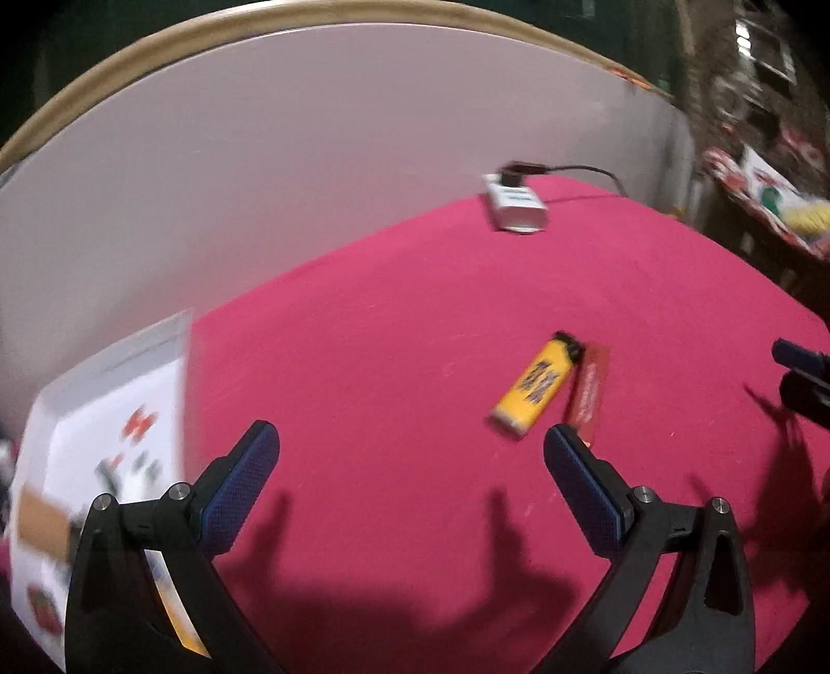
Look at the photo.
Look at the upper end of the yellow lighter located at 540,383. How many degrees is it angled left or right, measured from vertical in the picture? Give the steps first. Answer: Ends: upper 571,336; lower 506,428
Result: Right by 36 degrees
